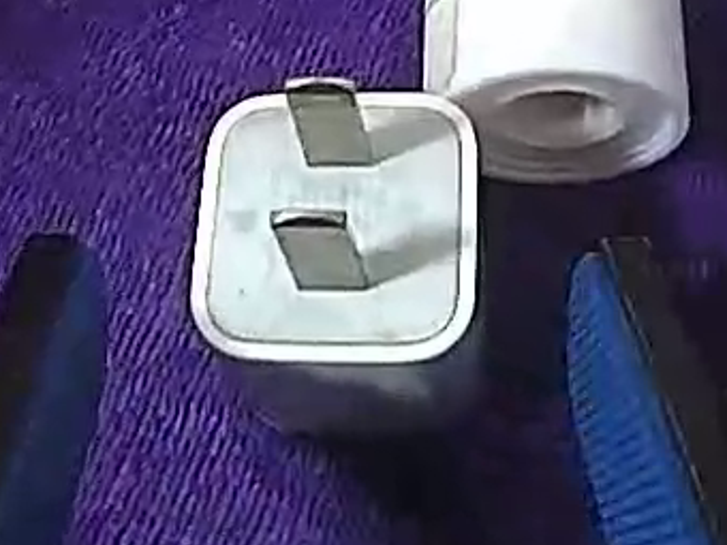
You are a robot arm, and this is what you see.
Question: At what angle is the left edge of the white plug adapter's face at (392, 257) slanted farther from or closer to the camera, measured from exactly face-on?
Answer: farther from the camera by 6 degrees

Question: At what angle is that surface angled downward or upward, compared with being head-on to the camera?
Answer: upward by 20 degrees

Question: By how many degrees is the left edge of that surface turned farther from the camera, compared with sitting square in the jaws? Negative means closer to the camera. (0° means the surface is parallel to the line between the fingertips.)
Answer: 8

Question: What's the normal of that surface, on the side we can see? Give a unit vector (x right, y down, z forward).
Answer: (-0.11, -0.32, -0.94)

